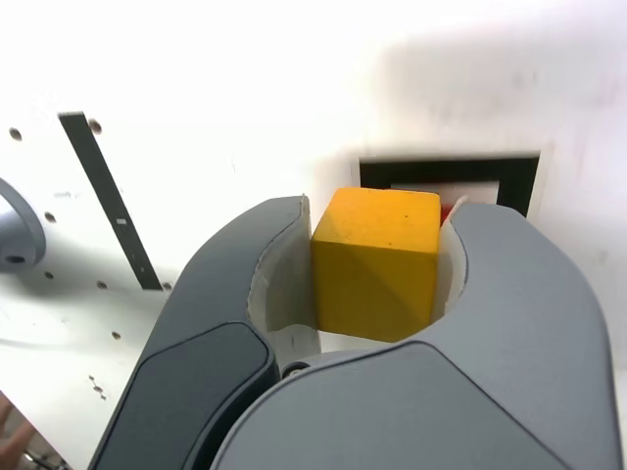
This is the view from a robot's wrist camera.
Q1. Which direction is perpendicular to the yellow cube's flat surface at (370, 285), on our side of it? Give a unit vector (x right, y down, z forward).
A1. [-0.27, 0.42, -0.86]

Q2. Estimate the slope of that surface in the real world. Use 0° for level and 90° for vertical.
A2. 10 degrees

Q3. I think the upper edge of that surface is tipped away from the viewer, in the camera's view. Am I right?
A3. No

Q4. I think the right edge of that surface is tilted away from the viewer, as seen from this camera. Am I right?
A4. No

